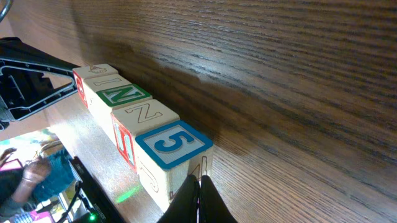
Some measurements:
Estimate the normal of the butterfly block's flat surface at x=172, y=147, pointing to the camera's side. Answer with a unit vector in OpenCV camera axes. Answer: [0.02, -0.83, -0.55]
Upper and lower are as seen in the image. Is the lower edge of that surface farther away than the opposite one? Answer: No
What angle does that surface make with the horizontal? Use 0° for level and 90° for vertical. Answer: 85°
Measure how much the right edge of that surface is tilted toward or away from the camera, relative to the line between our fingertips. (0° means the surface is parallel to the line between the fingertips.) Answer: Away by 1°
